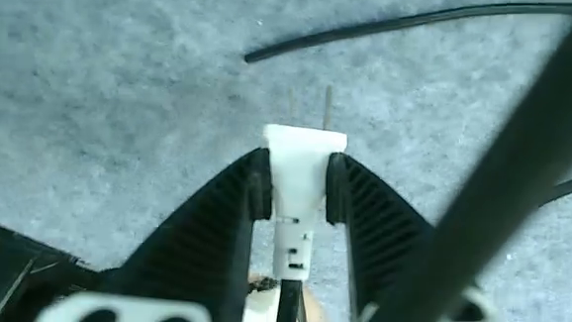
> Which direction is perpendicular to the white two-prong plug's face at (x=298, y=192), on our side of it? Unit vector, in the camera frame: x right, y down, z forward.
x=-0.02, y=0.09, z=-1.00
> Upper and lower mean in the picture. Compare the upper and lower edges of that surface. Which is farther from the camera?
lower
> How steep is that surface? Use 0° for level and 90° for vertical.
41°
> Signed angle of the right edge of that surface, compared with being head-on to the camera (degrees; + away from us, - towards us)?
0
